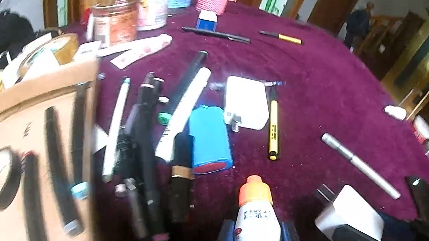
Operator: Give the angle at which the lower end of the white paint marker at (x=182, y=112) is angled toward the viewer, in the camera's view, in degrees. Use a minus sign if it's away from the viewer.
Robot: 46
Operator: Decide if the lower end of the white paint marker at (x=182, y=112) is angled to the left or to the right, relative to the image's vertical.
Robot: left
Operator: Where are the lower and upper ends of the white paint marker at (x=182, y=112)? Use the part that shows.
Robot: (x=159, y=158) and (x=208, y=68)
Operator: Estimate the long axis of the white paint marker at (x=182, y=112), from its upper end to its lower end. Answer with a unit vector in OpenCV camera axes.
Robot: [-0.24, 0.67, -0.70]
